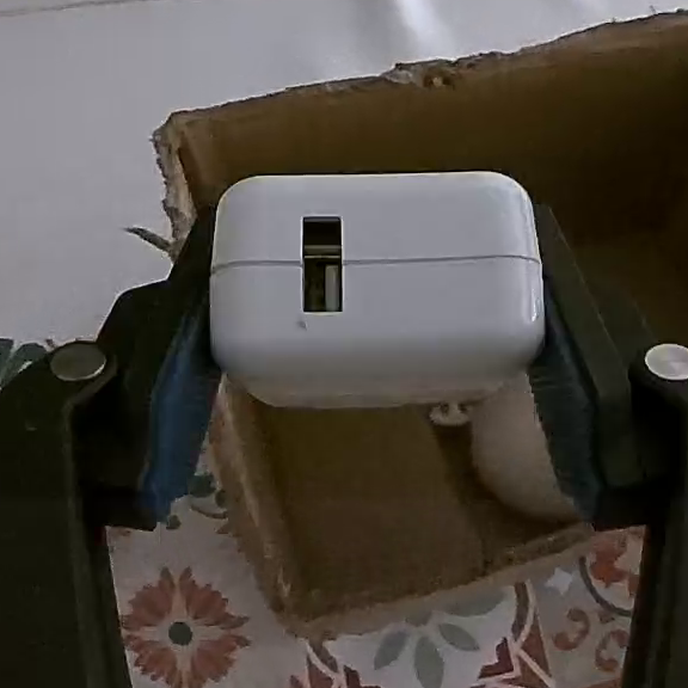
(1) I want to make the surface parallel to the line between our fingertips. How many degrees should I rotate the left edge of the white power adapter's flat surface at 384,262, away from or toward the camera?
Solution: turn it toward the camera by 1°
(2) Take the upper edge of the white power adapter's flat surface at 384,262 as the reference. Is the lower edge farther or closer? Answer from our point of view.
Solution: closer
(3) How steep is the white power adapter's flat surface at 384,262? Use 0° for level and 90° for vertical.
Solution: 15°
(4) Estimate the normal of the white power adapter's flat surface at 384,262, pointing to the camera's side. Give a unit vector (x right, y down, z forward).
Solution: x=-0.04, y=-0.19, z=-0.98
